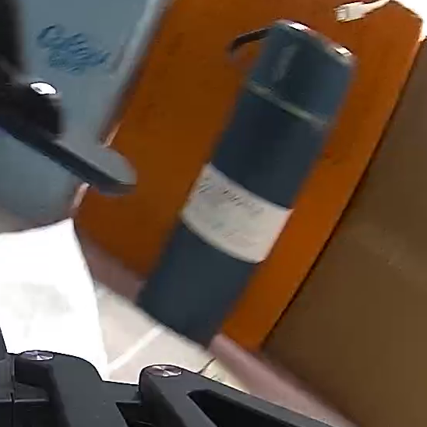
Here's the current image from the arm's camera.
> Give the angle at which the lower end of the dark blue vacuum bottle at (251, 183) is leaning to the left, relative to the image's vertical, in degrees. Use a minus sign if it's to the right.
25
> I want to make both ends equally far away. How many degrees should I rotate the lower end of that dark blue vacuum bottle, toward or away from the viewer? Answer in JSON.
{"turn": "toward", "degrees": 11}
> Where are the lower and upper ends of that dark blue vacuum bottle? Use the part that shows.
(173, 330) and (315, 31)
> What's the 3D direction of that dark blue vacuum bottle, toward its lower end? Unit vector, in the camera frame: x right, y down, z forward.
[-0.44, 0.86, 0.25]
